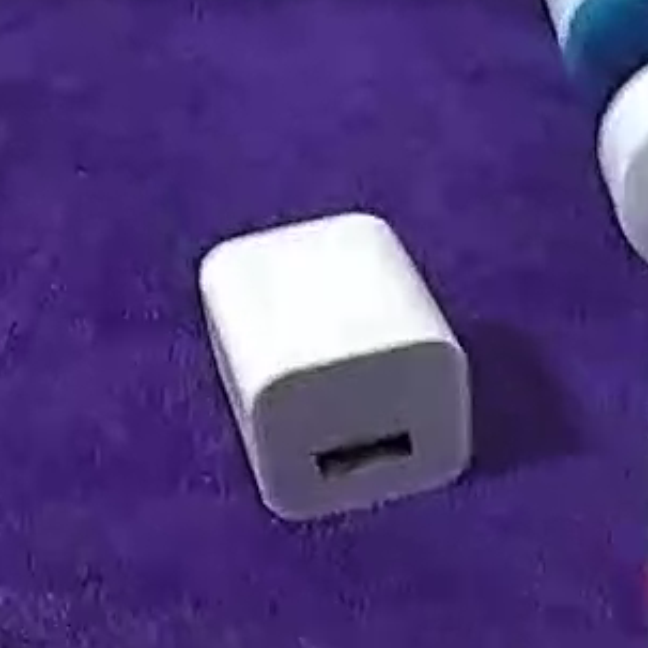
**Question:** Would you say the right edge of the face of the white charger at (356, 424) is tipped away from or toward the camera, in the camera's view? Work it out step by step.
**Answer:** Normal (right, down, forward): x=0.25, y=0.56, z=-0.79
Result: away from the camera

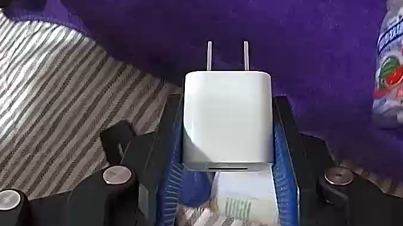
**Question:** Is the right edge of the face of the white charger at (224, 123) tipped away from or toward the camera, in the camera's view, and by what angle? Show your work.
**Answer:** Normal (right, down, forward): x=-0.16, y=-0.16, z=-0.97
Result: toward the camera by 6°

